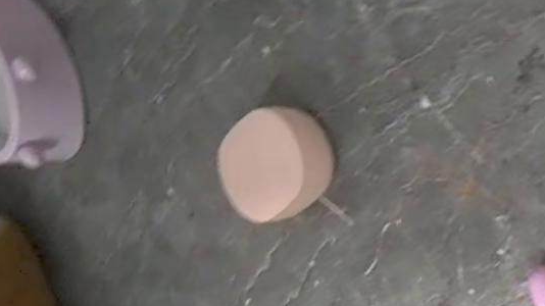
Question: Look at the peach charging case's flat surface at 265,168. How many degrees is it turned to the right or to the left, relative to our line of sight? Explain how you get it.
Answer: Normal (right, down, forward): (-0.73, 0.12, -0.67)
Result: To the left by 48°

